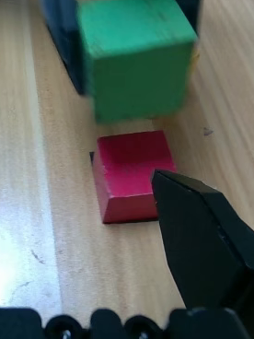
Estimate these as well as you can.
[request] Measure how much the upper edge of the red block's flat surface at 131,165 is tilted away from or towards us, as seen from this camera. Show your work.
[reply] Normal (right, down, forward): x=0.14, y=-0.45, z=-0.88
Result: 28 deg away from us
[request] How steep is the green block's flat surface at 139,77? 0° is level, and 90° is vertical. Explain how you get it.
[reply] Normal (right, down, forward): x=0.23, y=0.76, z=-0.60
Up: x=0.15, y=-0.47, z=-0.87
Result: 79 deg
